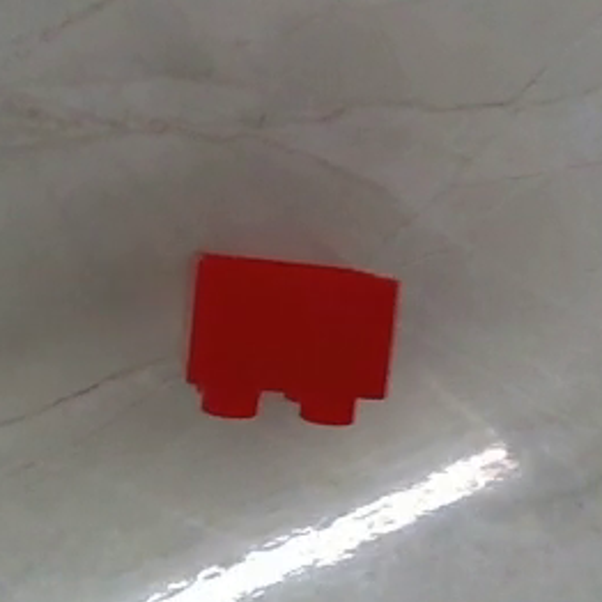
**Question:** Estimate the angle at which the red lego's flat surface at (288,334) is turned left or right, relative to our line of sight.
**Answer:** right by 4°

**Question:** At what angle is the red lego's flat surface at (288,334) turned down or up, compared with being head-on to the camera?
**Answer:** down by 11°

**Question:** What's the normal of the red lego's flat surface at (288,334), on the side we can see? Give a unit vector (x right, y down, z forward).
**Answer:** (0.09, 0.16, -0.98)

